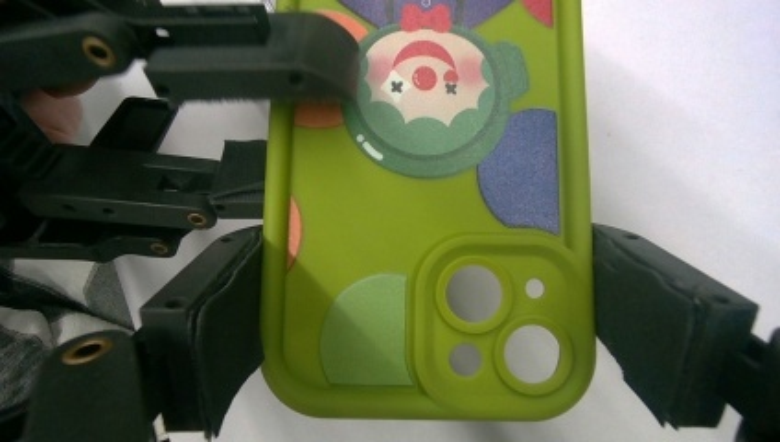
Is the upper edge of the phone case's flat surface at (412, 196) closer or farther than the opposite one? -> Farther.
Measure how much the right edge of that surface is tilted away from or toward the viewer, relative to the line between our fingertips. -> Toward by 3 degrees.
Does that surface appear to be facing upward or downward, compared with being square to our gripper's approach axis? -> Up.
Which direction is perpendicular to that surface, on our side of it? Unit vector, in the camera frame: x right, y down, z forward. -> x=-0.04, y=-0.08, z=-1.00
